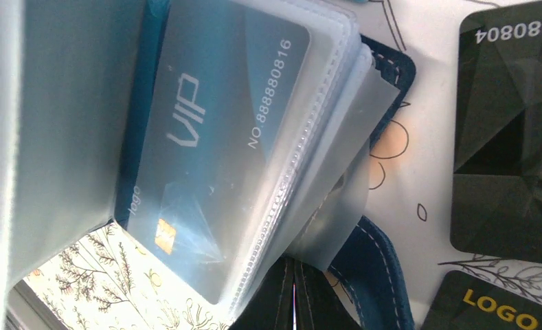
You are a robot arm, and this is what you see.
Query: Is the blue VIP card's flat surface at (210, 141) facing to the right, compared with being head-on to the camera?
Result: no
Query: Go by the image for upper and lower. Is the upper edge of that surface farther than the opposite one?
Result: no
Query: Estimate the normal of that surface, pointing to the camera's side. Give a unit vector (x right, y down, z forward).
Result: (-0.48, 0.21, -0.85)
